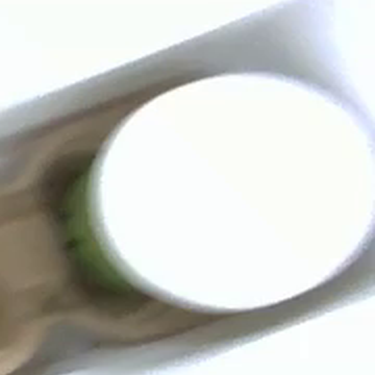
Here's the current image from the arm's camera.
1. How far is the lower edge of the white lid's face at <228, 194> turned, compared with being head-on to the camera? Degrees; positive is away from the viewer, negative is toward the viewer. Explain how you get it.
Normal (right, down, forward): [0.36, -0.10, -0.93]
Result: -6
